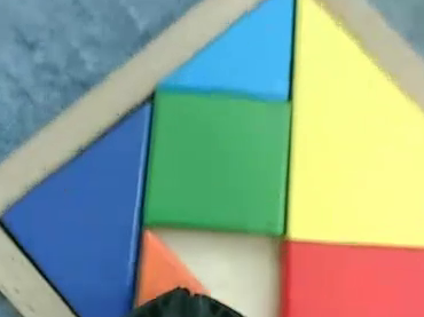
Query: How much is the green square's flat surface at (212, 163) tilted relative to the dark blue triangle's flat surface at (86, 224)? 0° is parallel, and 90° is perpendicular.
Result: 2°.
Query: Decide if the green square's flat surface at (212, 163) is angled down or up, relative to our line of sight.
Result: Up.
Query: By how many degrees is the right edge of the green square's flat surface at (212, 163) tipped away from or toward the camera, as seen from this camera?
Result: 2° away.
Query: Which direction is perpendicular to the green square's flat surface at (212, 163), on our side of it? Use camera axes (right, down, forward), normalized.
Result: (0.04, -0.20, -0.98)
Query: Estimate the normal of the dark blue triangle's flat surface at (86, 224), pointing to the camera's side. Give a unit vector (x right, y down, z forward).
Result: (0.06, -0.17, -0.98)
